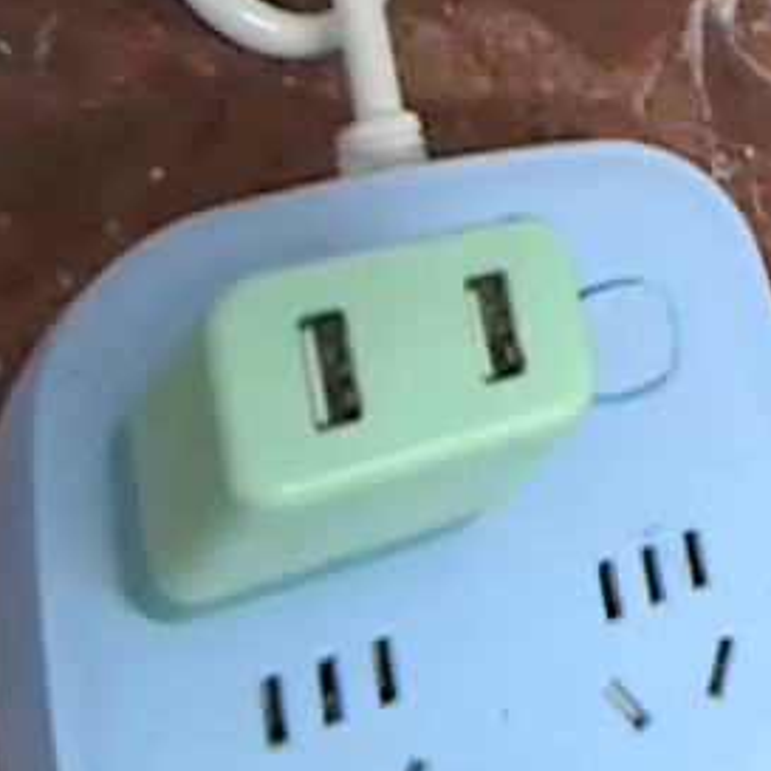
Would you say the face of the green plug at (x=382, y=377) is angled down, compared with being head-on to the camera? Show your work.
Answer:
Normal (right, down, forward): x=0.26, y=-0.27, z=-0.93
Result: no
